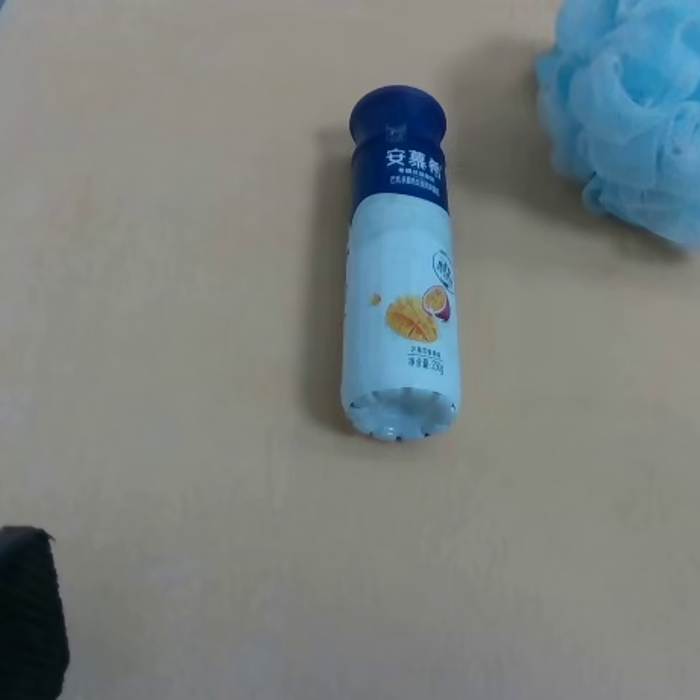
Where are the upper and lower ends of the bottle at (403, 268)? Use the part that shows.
(401, 87) and (405, 440)

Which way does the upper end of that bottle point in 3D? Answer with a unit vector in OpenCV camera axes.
[0.02, -0.86, 0.51]

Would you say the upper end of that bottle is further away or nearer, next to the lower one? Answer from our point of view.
further away

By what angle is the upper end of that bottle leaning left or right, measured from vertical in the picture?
1 degree left

